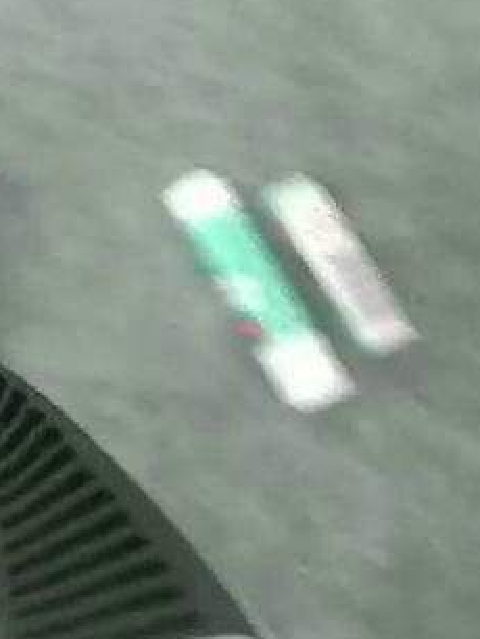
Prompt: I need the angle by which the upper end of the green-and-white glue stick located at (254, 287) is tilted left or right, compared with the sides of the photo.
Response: 30° left

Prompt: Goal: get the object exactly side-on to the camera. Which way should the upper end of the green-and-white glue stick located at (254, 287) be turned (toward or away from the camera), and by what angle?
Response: turn it 3° toward the camera

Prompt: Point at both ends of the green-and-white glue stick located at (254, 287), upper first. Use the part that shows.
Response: (189, 174) and (323, 407)

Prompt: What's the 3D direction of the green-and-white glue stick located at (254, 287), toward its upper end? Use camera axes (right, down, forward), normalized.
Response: x=-0.47, y=-0.88, z=0.04

